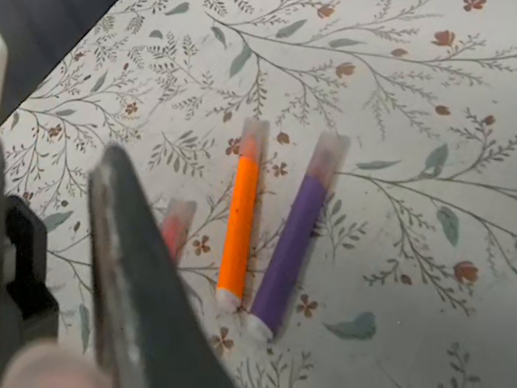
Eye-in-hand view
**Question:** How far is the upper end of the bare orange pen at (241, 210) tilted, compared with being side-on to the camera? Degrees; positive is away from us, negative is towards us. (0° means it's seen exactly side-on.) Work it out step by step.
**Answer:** Ends: upper (256, 118); lower (226, 312)
Axis, lower to upper (right, down, forward): x=0.18, y=-0.78, z=0.60
Result: 36

